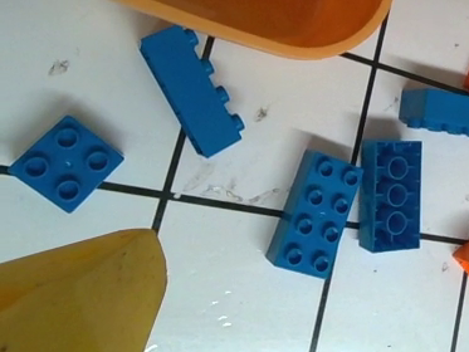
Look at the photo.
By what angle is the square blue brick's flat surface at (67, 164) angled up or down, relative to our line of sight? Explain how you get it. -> Normal (right, down, forward): (0.22, 0.06, -0.97)
Result: 2° down
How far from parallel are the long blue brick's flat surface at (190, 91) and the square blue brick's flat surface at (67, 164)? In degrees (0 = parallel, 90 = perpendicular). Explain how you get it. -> Normal (right, down, forward): (0.13, 0.11, -0.98)
Other normal: (0.22, 0.06, -0.97)
Result: 6°
